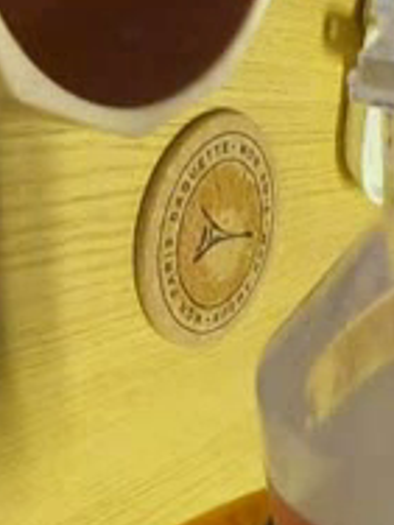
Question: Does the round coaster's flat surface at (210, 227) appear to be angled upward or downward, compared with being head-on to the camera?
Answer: downward

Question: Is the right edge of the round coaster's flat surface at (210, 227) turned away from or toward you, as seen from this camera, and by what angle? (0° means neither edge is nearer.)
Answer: away from me by 54 deg

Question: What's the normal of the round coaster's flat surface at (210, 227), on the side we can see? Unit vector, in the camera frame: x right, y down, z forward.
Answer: (0.79, 0.13, -0.59)

